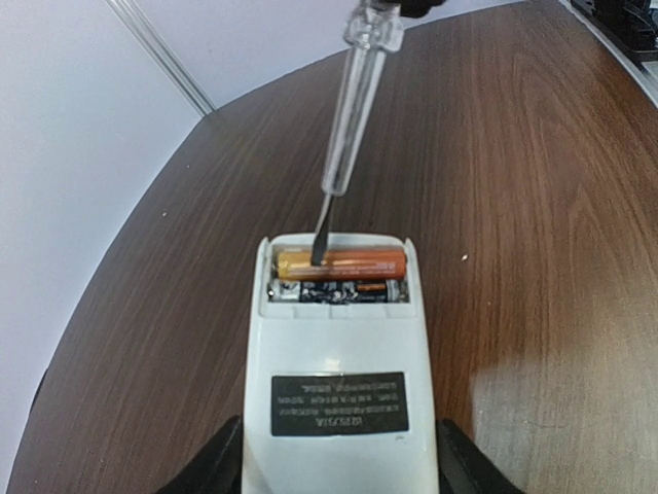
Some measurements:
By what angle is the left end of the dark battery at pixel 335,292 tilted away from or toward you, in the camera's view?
2 degrees toward

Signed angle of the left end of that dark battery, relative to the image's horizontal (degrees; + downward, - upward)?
-1

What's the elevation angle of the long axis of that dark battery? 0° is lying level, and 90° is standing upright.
30 degrees

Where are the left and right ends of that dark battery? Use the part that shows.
269,291 and 400,292

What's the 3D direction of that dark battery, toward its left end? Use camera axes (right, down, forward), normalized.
[-1.00, -0.02, -0.02]

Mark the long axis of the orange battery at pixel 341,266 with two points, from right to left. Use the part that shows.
405,263 and 277,269

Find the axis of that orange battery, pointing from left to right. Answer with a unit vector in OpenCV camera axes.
[1.00, -0.04, 0.01]

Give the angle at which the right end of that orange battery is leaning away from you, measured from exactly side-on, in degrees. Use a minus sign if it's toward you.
3

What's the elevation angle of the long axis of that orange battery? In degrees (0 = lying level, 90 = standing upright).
27 degrees

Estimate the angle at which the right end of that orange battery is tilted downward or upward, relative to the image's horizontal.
2 degrees up

